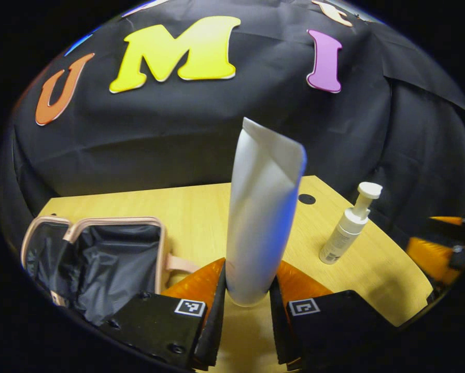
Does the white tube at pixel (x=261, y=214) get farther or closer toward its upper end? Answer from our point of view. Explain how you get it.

Ends: upper (x=278, y=121); lower (x=240, y=305)
Axis, lower to upper (right, down, forward): x=0.10, y=-0.95, z=-0.28
Result: closer

